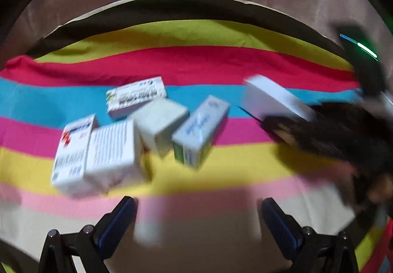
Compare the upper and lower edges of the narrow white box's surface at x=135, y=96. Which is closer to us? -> lower
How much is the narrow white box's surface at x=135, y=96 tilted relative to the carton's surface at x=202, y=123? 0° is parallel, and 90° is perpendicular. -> 13°
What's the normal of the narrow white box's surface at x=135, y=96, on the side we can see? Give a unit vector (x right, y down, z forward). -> x=0.11, y=-0.48, z=-0.87
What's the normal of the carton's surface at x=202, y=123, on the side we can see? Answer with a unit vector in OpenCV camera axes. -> x=0.05, y=-0.66, z=-0.75
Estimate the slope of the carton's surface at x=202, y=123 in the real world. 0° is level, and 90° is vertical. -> 0°
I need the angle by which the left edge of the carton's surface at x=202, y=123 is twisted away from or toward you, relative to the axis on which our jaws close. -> toward by 3°
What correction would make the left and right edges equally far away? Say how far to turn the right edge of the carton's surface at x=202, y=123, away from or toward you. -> turn it toward me by 7°
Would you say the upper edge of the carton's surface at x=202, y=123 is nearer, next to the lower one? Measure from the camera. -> no
